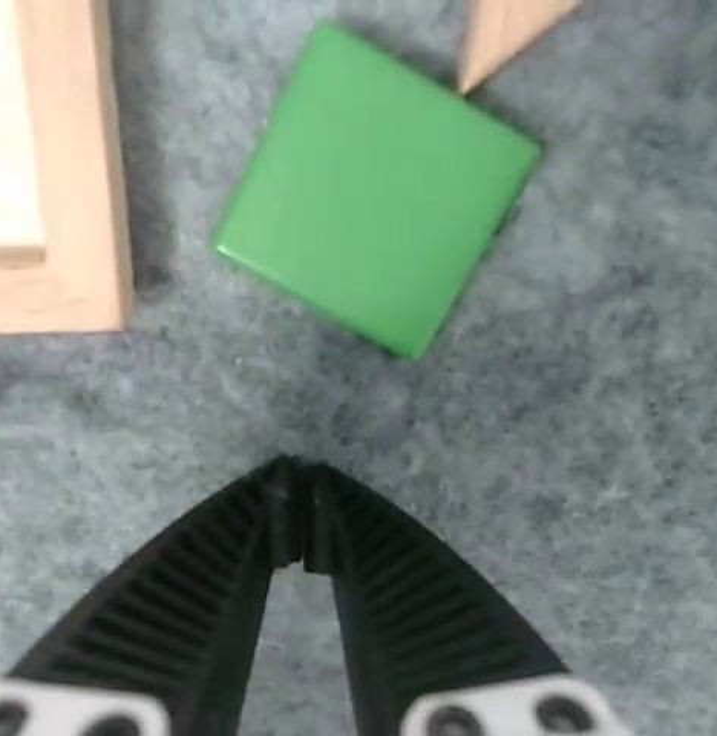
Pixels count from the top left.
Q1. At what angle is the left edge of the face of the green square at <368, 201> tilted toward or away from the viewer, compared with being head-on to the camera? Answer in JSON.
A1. {"direction": "toward", "degrees": 4}

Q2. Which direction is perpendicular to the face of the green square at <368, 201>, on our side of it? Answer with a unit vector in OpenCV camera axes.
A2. [0.06, 0.27, -0.96]

